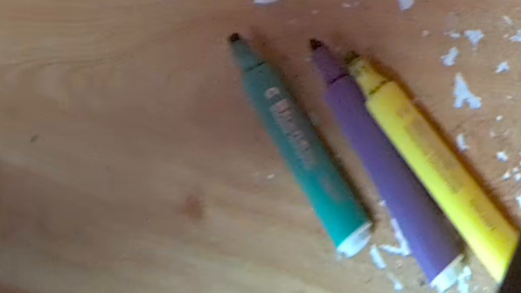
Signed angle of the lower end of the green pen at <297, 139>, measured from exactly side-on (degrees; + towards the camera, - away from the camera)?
21
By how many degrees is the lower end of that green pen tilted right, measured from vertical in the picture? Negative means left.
31
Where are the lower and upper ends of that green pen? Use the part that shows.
<362, 247> and <234, 34>
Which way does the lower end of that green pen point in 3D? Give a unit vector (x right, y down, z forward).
x=0.50, y=0.78, z=-0.36
